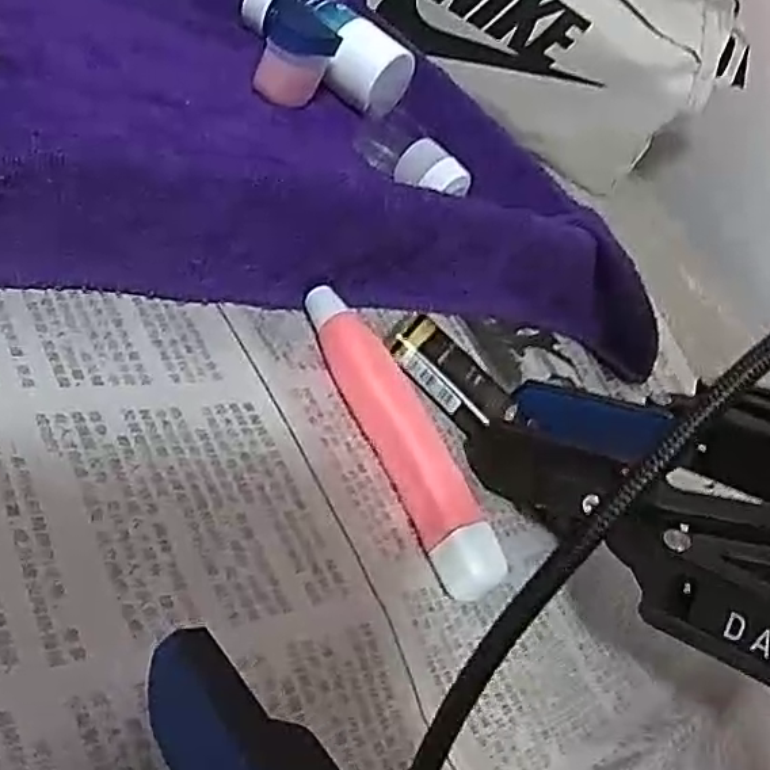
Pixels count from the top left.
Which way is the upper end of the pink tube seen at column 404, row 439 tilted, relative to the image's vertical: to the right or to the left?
left
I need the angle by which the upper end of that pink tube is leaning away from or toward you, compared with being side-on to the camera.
23 degrees away
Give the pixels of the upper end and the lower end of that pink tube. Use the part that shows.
column 312, row 290 and column 485, row 595
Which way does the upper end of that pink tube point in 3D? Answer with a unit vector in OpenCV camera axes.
(-0.49, -0.75, 0.44)
